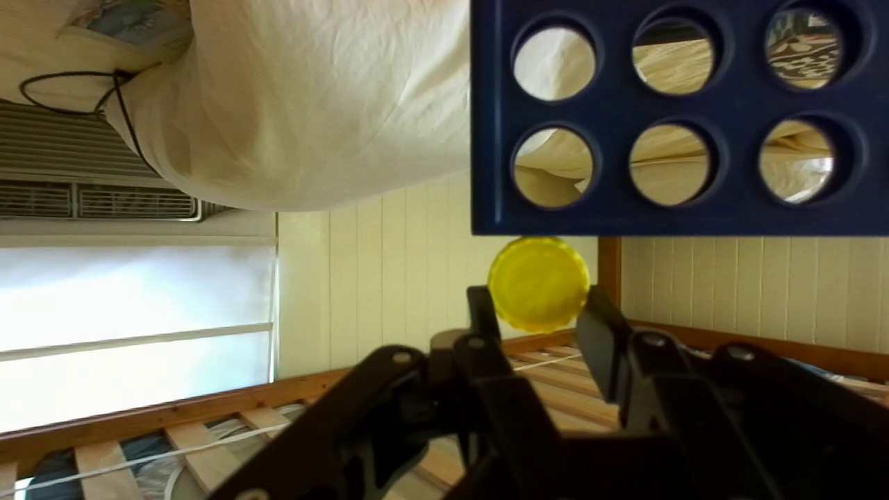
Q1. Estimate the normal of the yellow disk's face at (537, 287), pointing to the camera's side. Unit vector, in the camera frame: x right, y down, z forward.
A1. (-0.08, 0.04, -1.00)

